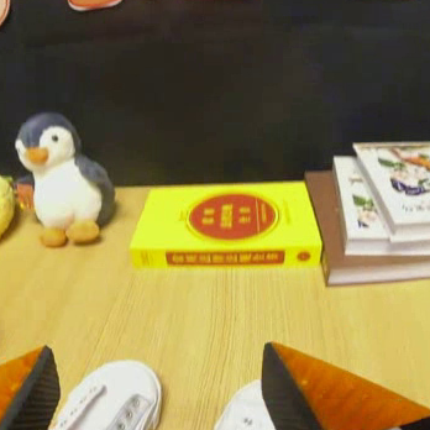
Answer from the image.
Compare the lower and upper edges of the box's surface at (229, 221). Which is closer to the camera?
The lower edge
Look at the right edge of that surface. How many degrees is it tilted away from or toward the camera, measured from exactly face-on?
6° toward the camera
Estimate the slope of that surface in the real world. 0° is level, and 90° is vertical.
1°
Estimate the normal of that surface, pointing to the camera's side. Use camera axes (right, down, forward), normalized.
[-0.09, -0.80, -0.59]
